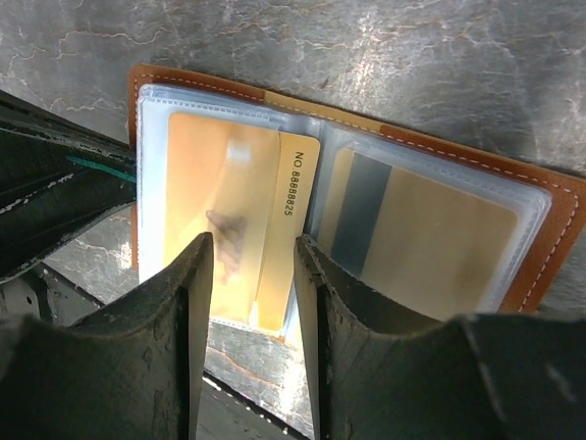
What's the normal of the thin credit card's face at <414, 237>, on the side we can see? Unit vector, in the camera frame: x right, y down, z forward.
x=-0.46, y=0.33, z=-0.83
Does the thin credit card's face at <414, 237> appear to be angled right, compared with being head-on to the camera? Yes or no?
no
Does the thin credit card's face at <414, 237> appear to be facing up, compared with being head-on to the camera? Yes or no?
no
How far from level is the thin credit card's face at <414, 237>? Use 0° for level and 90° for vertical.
1°
